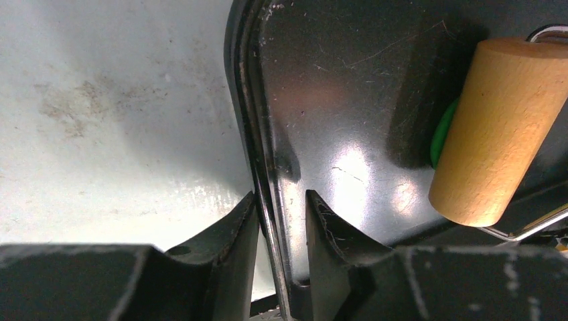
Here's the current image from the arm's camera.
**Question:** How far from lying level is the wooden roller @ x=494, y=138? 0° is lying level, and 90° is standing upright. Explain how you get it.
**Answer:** Ends: upper x=529, y=38; lower x=464, y=225
Axis, lower to upper (right, down, forward): (-0.06, -0.86, -0.50)
Up: (0.34, 0.56, -0.76)
Result: 7 degrees

